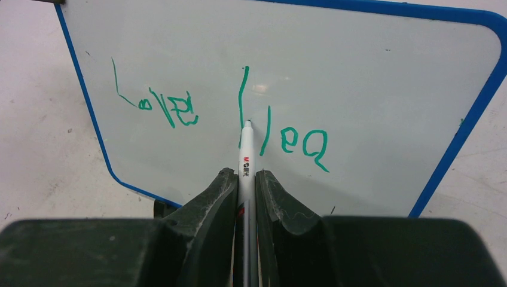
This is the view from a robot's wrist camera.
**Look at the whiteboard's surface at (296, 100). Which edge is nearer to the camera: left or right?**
The right edge.

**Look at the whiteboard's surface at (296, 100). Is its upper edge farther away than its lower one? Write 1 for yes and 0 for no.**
0

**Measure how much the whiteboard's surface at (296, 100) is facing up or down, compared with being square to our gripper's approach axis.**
Up by 17 degrees.

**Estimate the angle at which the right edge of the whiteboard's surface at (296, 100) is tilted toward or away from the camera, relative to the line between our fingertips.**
Toward the camera by 23 degrees.

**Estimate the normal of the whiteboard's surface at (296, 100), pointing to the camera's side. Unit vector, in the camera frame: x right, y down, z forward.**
(-0.38, 0.50, -0.77)

